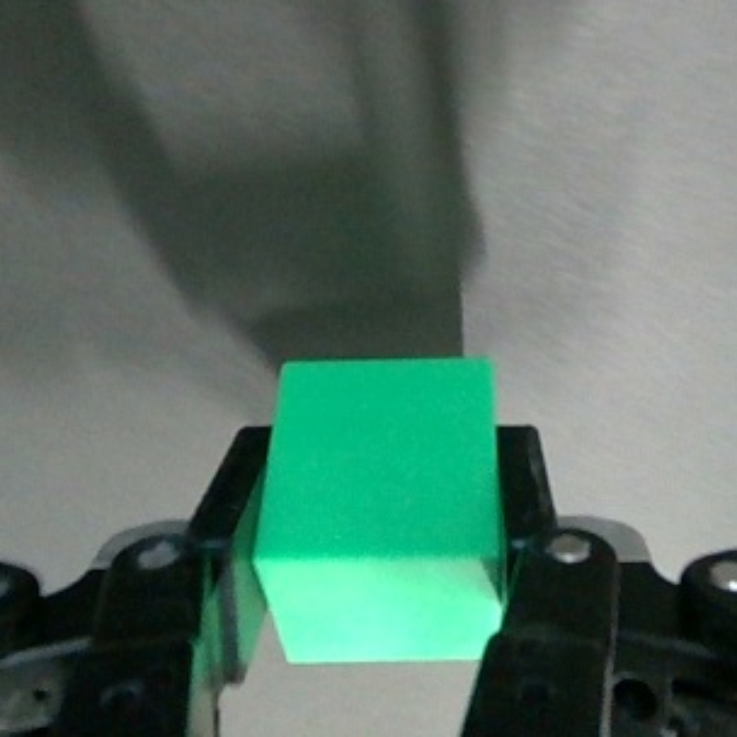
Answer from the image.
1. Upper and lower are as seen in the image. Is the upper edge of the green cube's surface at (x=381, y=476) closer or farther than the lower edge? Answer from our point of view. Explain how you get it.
Normal (right, down, forward): [-0.03, -0.57, -0.82]
Result: Farther.
